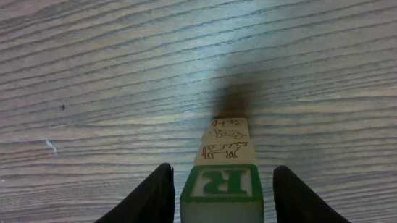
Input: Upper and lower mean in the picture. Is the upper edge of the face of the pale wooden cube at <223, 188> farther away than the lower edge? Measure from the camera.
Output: Yes.
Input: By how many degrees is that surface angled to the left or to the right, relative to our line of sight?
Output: 4° left.
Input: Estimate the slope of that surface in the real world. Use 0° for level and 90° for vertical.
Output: 88°.
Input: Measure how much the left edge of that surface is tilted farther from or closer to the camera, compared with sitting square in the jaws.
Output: 2° farther.
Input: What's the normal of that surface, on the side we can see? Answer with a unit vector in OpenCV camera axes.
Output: x=-0.05, y=-0.97, z=-0.23
